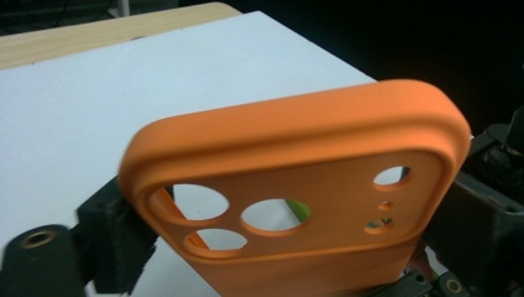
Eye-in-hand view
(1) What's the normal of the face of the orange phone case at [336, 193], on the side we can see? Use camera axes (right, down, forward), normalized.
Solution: x=0.01, y=0.69, z=-0.72
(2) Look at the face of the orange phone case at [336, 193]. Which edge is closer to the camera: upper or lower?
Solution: Upper
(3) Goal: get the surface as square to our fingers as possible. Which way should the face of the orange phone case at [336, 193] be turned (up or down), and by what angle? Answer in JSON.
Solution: {"turn": "up", "degrees": 26}
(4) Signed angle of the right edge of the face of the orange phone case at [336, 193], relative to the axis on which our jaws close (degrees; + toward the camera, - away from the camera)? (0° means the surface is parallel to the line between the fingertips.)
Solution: 0
